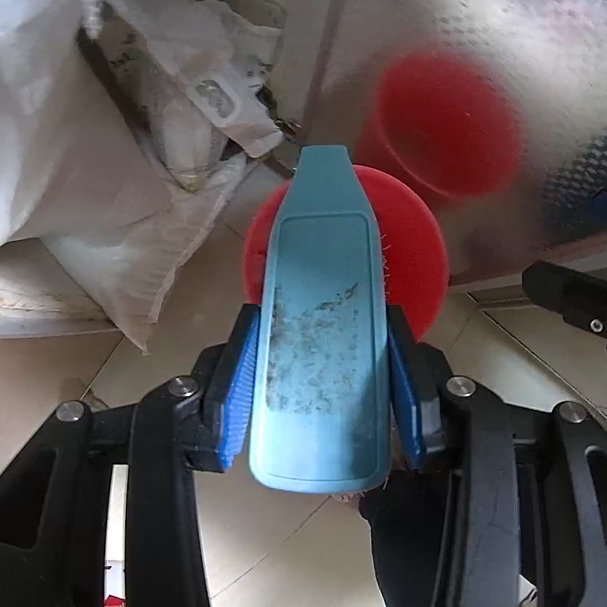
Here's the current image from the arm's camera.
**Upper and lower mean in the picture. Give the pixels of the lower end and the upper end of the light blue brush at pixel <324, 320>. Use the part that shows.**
<319, 492> and <328, 146>

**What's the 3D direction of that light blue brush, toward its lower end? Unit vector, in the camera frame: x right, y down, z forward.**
(-0.04, 0.96, -0.28)

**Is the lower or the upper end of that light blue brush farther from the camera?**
upper

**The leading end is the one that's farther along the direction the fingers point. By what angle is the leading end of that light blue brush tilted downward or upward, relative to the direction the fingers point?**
45° up

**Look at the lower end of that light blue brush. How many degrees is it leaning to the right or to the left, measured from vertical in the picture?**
1° left

